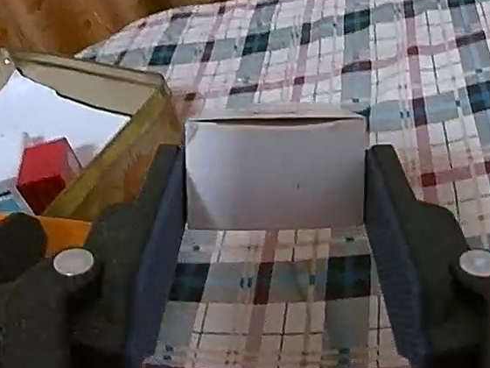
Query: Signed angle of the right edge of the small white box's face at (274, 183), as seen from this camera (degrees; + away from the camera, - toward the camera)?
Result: -3
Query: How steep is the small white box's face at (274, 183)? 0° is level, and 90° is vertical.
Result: 71°
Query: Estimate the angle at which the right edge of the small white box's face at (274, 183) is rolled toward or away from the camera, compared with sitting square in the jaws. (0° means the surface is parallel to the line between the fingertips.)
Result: 3° toward the camera
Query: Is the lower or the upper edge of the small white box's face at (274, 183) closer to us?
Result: The upper edge
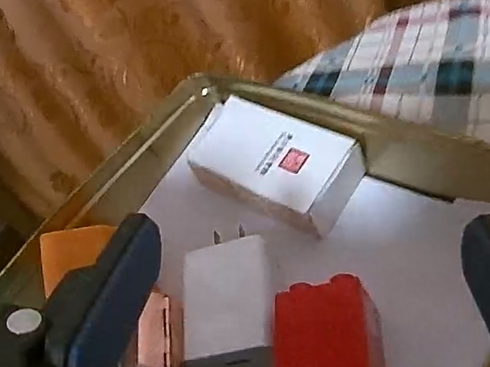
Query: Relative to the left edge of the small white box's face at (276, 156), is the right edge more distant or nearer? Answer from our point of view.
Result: Nearer
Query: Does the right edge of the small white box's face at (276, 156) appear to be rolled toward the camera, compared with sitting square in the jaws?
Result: Yep
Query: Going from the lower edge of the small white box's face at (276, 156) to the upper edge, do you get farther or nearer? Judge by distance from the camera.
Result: Farther
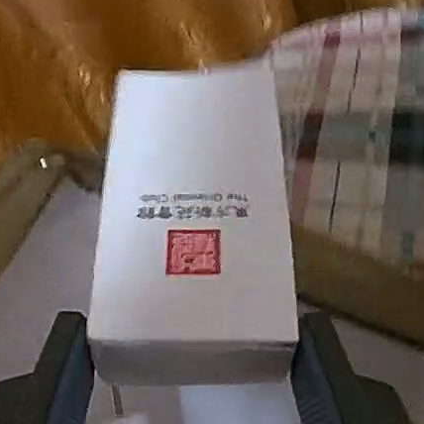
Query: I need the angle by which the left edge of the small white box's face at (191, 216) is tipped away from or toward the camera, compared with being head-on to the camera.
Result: 9° away from the camera
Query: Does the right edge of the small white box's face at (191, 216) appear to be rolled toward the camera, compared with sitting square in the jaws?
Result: Yep
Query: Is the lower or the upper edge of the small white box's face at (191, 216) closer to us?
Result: The lower edge
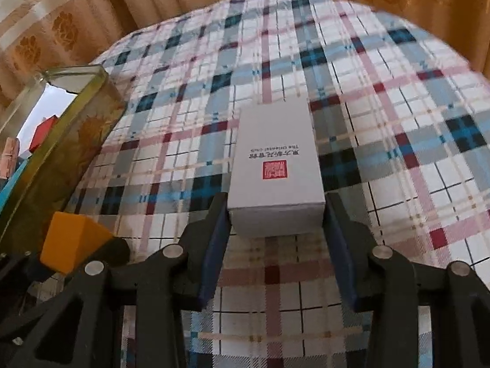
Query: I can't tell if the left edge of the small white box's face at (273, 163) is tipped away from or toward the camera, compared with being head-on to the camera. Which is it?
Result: Away from the camera
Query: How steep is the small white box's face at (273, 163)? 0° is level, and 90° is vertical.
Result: 14°
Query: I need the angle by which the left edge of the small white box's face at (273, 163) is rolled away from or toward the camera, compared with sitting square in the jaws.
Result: 8° away from the camera
